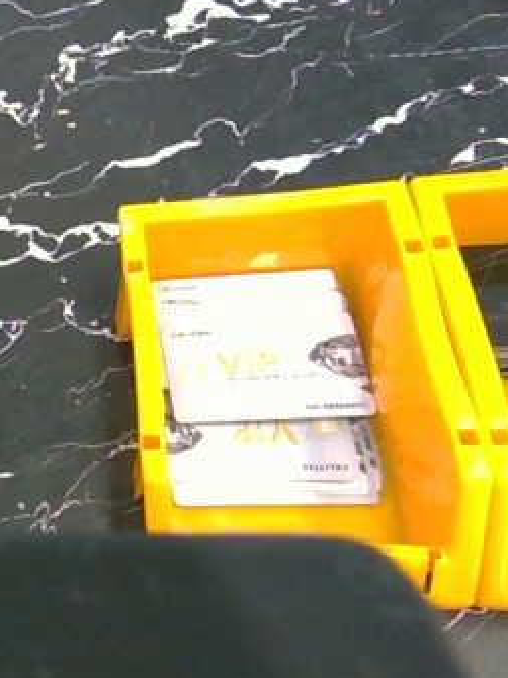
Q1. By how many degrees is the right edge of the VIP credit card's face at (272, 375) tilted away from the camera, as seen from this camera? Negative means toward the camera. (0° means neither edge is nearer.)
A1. 10

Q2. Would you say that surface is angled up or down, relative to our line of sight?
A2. Up

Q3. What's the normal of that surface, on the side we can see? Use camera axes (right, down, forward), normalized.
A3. x=0.15, y=-0.39, z=-0.91

